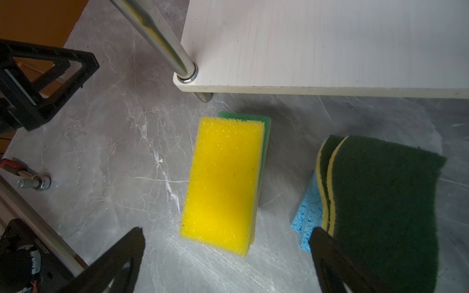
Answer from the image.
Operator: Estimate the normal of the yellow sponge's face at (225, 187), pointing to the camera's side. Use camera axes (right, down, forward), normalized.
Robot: x=-0.21, y=-0.19, z=-0.96
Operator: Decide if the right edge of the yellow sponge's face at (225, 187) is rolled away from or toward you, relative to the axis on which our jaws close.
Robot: Toward
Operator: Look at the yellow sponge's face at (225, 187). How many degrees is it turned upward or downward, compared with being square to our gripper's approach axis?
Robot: 39 degrees up
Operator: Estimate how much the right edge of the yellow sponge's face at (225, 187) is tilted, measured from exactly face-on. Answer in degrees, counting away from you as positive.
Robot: -15
